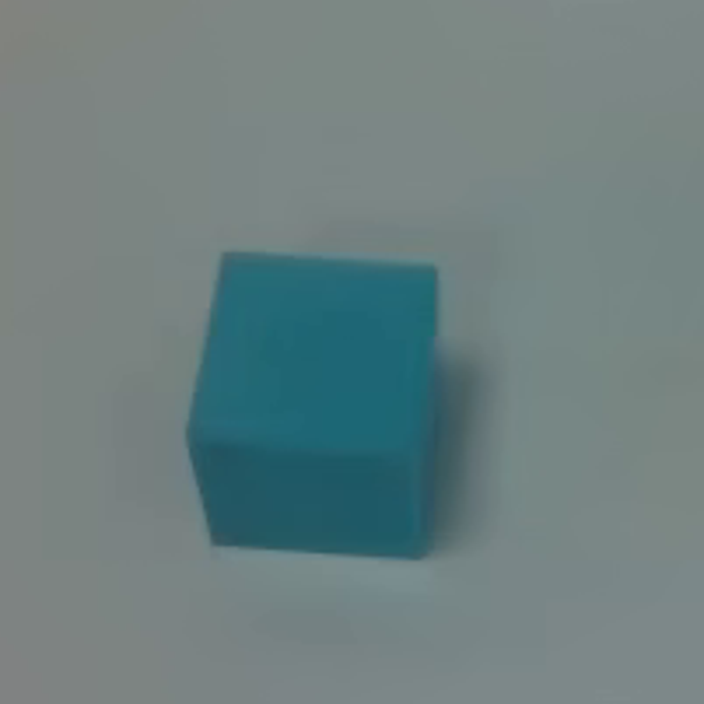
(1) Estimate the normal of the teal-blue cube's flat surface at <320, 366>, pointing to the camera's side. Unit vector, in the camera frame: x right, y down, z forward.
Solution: [-0.05, -0.56, -0.83]
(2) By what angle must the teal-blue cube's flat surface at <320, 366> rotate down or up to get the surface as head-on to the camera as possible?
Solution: turn it down by 34°
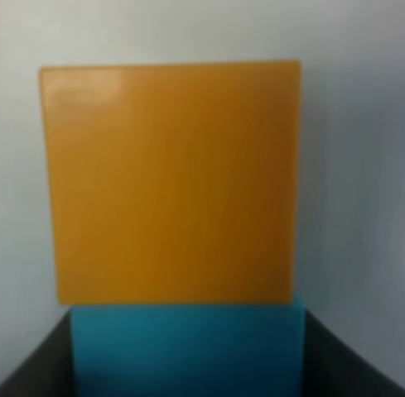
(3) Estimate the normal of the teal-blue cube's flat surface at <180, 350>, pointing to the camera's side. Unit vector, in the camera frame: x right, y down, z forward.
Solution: [0.03, 0.24, -0.97]
